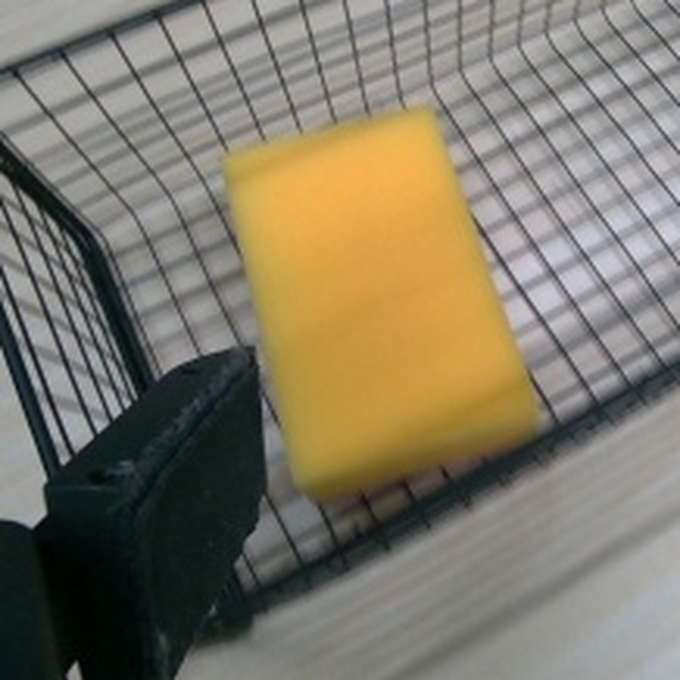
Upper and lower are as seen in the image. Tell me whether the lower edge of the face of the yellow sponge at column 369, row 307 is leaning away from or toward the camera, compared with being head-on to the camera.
Toward.
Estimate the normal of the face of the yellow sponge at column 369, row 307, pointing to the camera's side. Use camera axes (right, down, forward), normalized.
(-0.17, -0.31, -0.94)
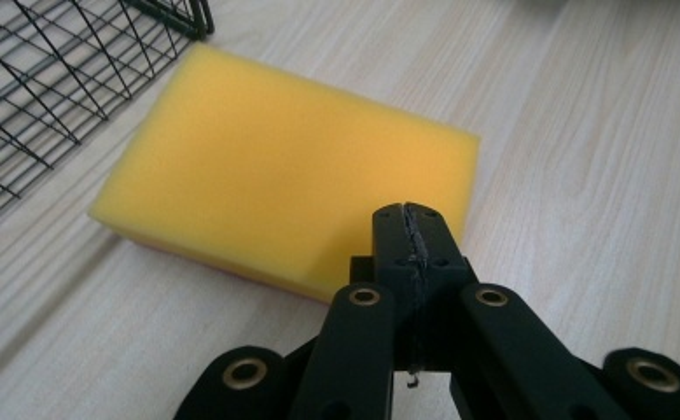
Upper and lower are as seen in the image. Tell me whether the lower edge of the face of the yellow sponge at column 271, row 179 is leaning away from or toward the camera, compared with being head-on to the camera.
Toward.
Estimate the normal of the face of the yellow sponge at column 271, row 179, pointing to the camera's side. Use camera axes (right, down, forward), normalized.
(0.10, -0.34, -0.93)
